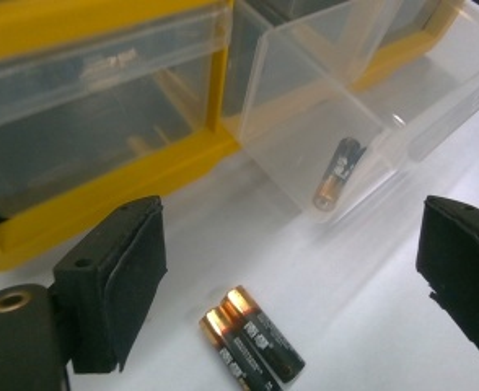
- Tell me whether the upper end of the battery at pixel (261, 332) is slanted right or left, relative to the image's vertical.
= left
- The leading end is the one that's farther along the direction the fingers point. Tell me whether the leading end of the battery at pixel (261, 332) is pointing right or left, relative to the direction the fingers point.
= left
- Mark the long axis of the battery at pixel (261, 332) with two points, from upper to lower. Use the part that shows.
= (228, 292) and (295, 375)
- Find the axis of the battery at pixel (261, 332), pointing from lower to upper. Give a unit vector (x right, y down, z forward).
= [-0.63, -0.70, 0.33]
